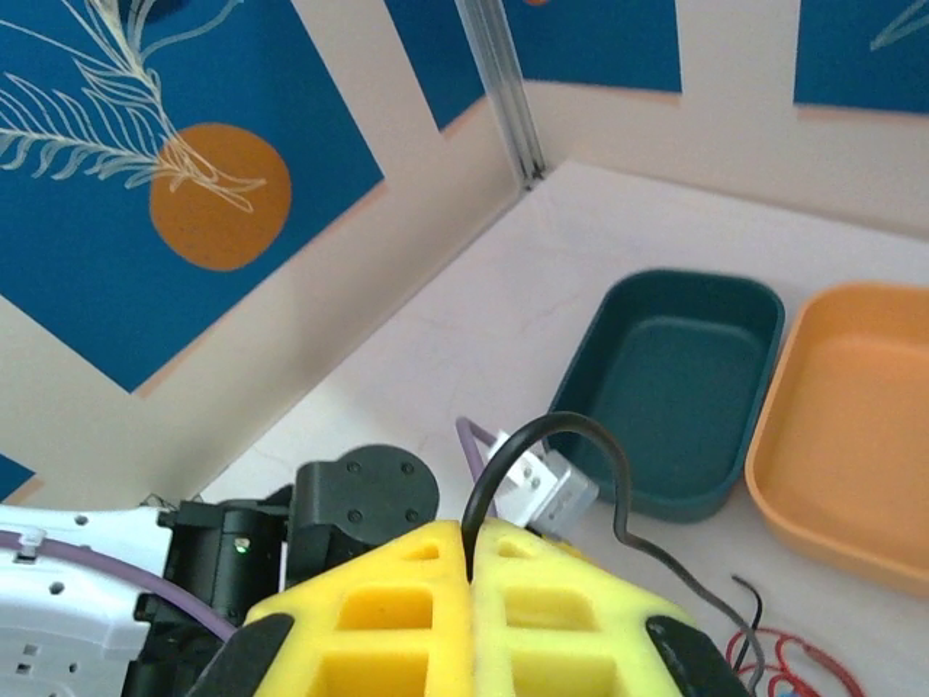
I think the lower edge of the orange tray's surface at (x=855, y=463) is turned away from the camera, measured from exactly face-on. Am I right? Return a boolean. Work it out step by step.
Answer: Normal (right, down, forward): x=-0.34, y=-0.63, z=-0.70
Result: False
